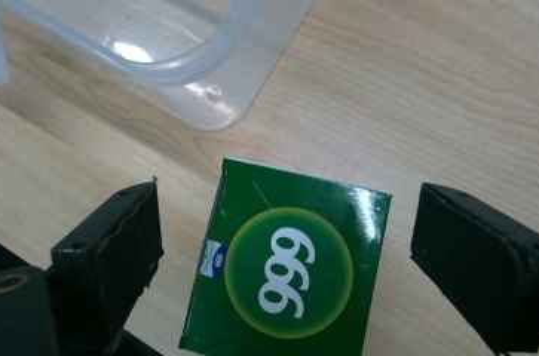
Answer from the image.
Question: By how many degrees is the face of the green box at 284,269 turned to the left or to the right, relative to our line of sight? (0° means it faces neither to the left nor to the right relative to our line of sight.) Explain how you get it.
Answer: Normal (right, down, forward): (-0.04, -0.12, -0.99)
Result: 0°

